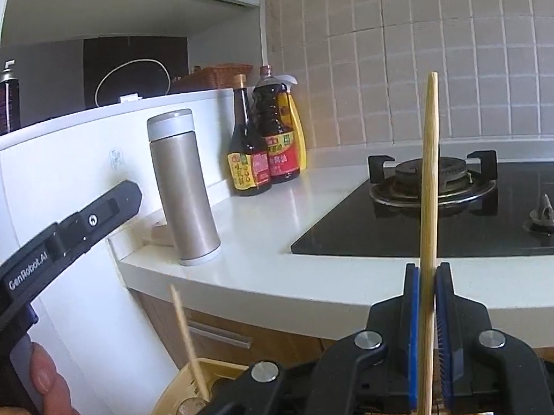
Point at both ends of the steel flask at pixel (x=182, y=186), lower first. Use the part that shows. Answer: (x=202, y=260) and (x=170, y=111)
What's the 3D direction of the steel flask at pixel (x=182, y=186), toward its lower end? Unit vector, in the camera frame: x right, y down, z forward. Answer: (0.19, 0.94, 0.28)
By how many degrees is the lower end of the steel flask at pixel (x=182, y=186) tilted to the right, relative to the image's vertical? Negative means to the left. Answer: 12
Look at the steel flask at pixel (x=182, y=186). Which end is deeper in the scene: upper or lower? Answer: The lower end
